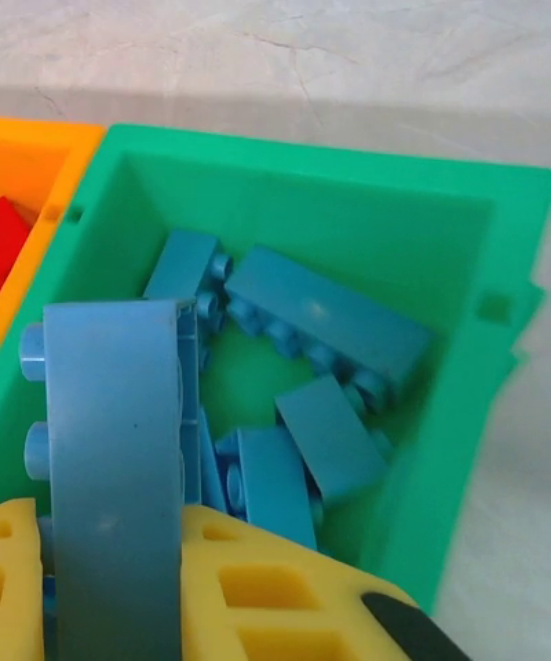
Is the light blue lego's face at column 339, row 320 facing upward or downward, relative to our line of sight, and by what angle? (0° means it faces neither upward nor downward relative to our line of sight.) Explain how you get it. Normal (right, down, forward): x=-0.10, y=-0.36, z=-0.93
Result: up by 22°
